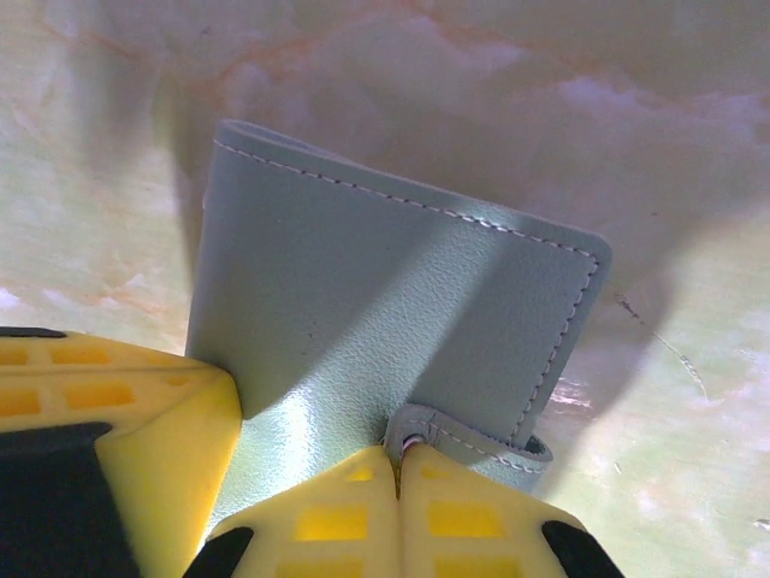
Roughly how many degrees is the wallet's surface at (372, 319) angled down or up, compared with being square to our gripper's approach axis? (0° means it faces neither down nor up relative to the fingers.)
Up by 8 degrees
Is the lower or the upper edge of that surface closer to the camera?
The upper edge
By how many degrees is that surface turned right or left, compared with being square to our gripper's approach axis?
Left by 8 degrees
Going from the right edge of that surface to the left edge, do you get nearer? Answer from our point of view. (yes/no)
No
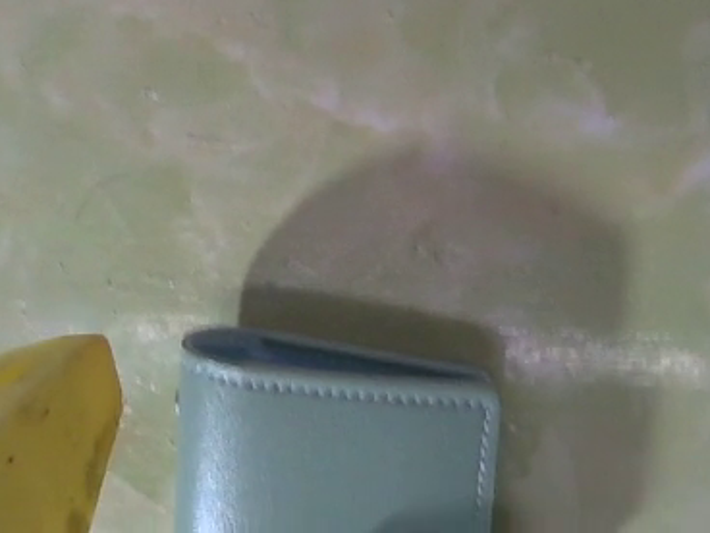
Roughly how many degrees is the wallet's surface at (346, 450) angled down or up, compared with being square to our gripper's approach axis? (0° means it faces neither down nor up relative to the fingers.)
Up by 23 degrees
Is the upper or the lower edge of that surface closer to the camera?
The upper edge
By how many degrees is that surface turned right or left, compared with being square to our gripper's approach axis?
Left by 2 degrees
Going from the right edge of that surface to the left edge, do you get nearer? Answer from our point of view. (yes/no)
No
